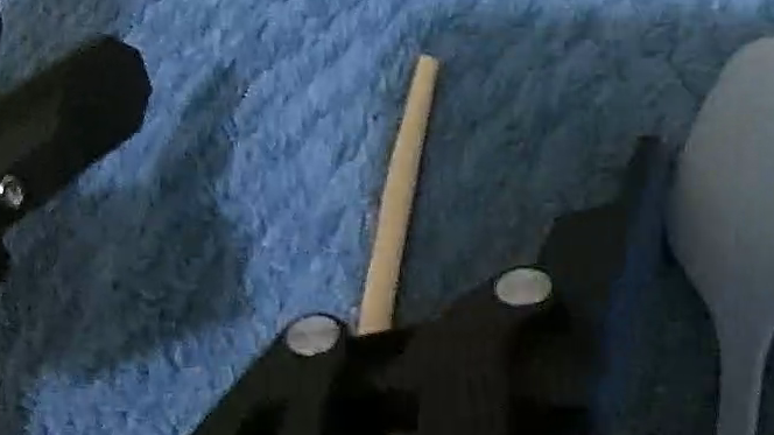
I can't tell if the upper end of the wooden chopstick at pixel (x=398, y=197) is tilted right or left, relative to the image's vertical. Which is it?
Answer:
right
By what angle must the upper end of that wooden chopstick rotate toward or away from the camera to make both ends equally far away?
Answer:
turn it toward the camera by 12 deg
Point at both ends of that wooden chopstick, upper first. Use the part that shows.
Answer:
(x=430, y=56) and (x=374, y=339)
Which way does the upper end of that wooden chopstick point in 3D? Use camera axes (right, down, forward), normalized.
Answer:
x=0.23, y=-0.96, z=0.17
